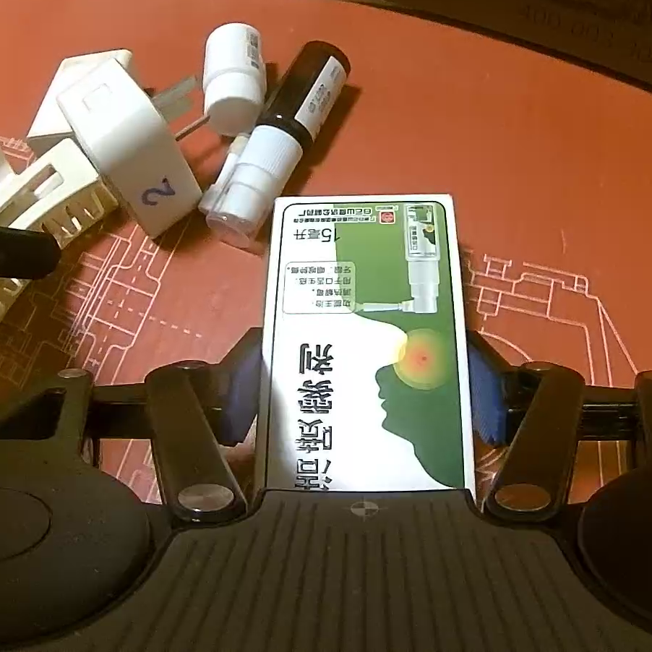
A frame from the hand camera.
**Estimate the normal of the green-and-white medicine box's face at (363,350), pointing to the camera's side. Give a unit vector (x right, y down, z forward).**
[-0.09, -0.36, -0.93]

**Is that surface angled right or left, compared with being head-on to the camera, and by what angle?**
2° left

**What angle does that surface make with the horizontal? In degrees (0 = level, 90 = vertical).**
2°

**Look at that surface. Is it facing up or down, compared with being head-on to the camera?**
Up

